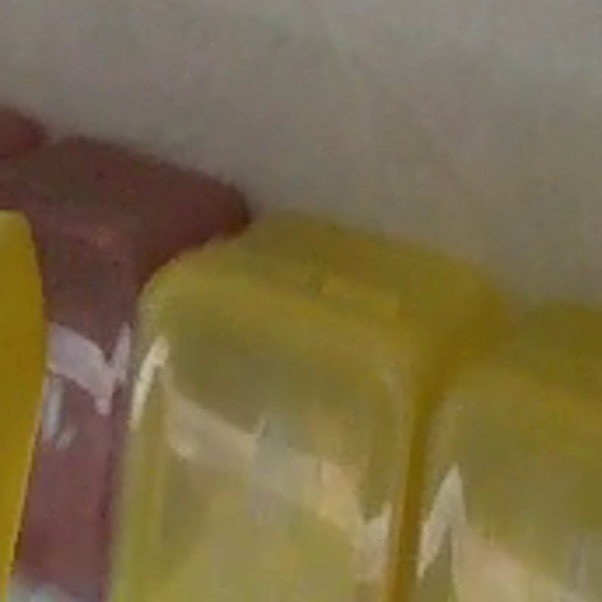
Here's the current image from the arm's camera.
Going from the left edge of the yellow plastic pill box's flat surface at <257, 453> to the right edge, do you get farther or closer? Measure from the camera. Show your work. Normal (right, down, forward): x=-0.50, y=0.32, z=-0.81
Result: Closer.
